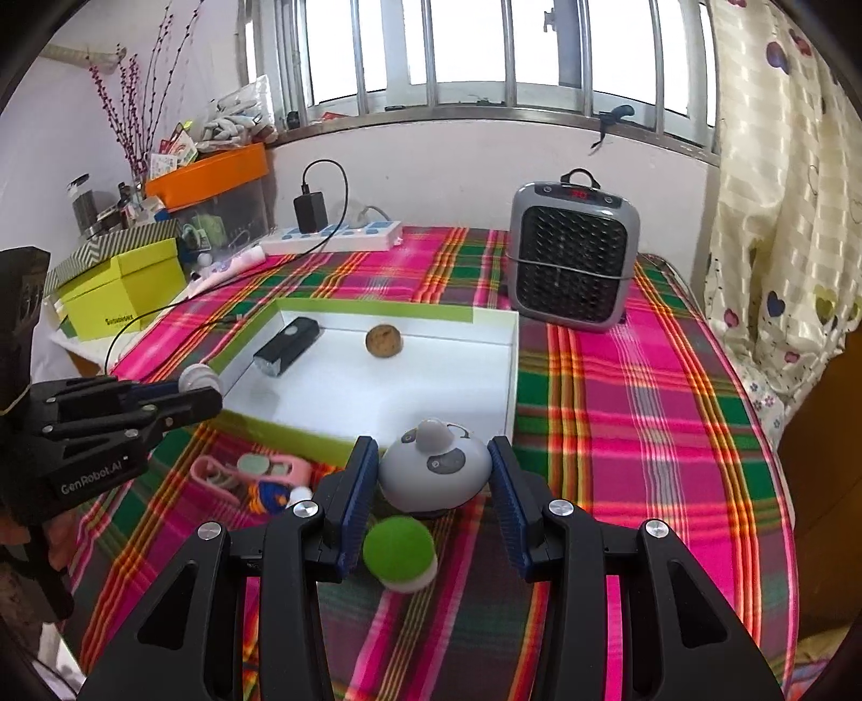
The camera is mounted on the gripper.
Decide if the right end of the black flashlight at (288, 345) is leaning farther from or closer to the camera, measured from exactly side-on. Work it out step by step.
Ends: right (316, 321); left (260, 370)
Axis, left to right (right, down, forward): [0.42, -0.58, 0.70]
Result: farther from the camera
